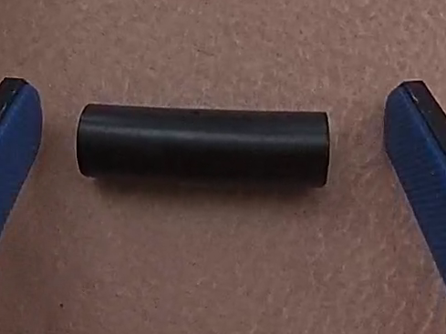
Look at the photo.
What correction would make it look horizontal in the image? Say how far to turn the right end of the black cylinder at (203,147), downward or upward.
turn it upward by 3°
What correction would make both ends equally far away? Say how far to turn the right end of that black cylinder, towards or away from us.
turn it away from us by 6°
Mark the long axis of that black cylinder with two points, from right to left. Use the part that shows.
(329,151) and (76,136)
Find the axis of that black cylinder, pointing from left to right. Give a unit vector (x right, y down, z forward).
(1.00, 0.05, -0.06)
